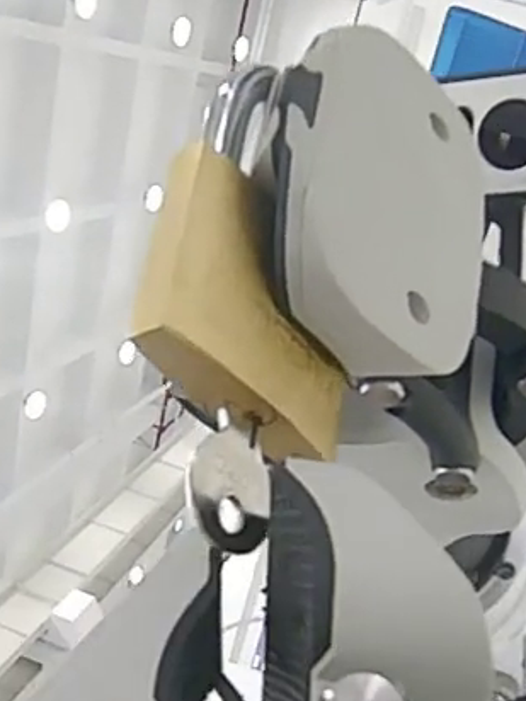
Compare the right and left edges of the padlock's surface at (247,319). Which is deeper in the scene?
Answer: The right edge
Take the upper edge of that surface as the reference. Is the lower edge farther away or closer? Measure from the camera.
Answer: Closer
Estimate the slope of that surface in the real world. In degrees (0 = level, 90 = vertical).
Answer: 38 deg
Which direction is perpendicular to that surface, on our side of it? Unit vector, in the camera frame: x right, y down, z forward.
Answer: x=0.79, y=-0.25, z=-0.56
